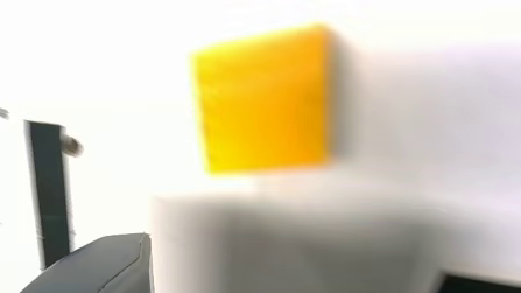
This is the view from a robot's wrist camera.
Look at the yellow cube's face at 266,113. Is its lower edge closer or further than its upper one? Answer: Further
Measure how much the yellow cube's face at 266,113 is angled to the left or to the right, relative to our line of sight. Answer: To the left by 7°
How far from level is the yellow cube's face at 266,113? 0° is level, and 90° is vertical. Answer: 4°
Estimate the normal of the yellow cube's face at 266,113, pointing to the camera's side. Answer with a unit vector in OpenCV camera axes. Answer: [-0.14, 0.23, -0.96]
